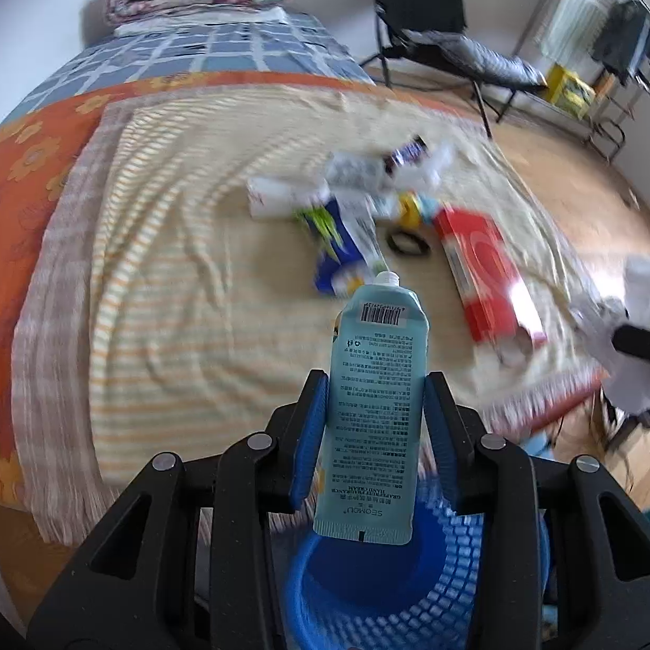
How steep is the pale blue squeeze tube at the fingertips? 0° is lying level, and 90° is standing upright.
12 degrees
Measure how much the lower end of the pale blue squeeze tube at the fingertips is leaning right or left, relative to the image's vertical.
5 degrees left
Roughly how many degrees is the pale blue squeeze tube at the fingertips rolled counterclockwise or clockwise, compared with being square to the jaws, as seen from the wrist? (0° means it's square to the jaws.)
6 degrees clockwise
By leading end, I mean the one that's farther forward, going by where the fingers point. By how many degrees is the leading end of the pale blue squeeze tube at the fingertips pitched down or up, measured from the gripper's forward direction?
53 degrees up
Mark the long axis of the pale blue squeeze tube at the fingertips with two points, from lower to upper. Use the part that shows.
(365, 542) and (387, 272)
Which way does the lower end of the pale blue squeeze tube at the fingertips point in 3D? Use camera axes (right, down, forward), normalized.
(-0.13, 0.95, -0.27)
